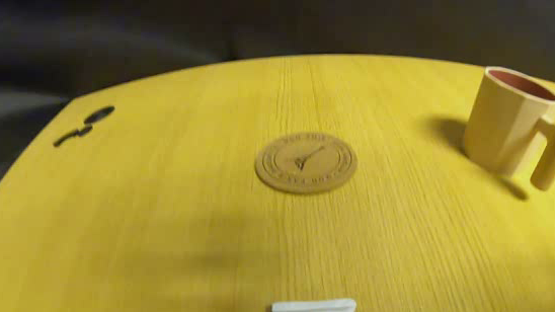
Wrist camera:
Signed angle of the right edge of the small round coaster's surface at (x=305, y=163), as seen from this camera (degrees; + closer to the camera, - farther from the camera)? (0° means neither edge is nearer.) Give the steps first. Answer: Normal (right, down, forward): [-0.08, -0.79, -0.61]
Result: 2
